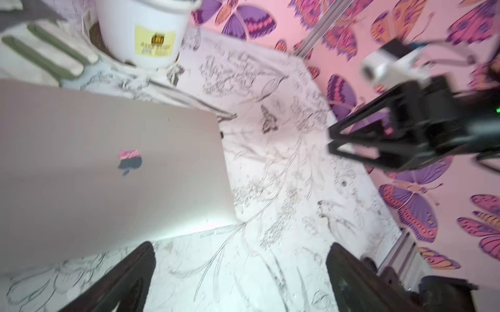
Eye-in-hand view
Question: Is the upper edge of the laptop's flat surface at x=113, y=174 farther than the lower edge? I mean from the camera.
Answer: yes

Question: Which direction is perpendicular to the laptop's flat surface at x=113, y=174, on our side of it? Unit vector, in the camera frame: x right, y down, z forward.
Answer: (0.52, -0.44, -0.73)

